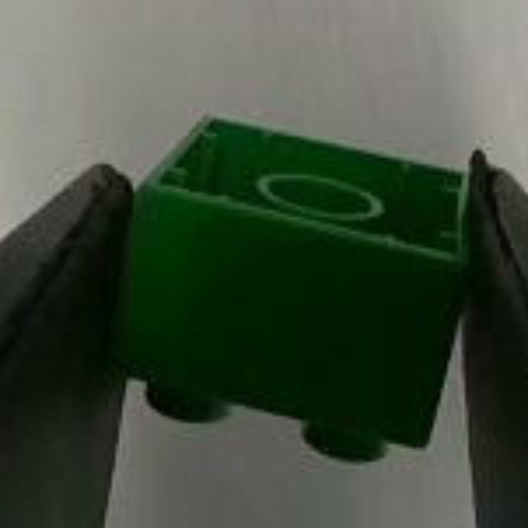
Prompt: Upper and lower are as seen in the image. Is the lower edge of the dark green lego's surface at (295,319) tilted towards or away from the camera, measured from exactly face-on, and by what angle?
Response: 22° away from the camera

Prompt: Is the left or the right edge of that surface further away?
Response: the left edge

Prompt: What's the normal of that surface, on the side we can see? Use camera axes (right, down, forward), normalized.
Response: x=-0.23, y=0.33, z=-0.92

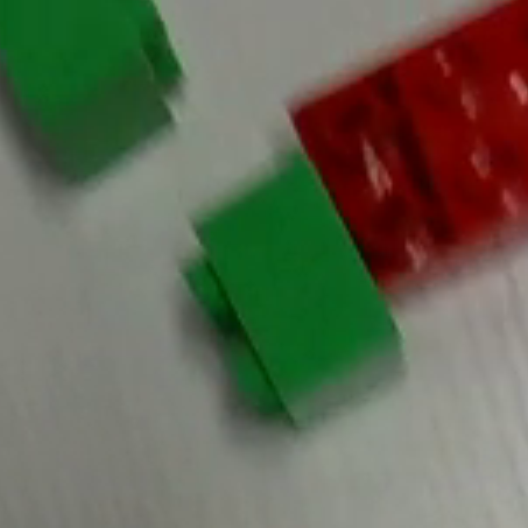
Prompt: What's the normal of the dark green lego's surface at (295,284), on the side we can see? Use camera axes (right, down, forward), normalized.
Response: x=-0.14, y=-0.26, z=-0.96

